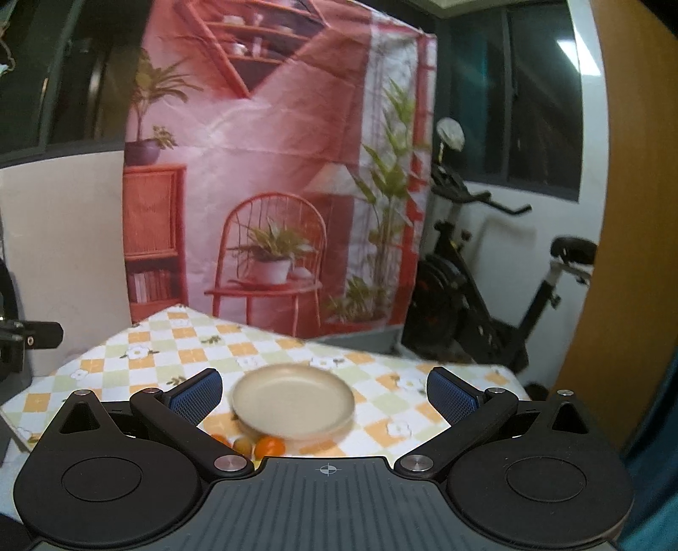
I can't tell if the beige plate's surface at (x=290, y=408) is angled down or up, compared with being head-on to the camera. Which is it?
up
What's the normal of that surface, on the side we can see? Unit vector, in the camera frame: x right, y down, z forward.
(0.12, -0.95, -0.30)
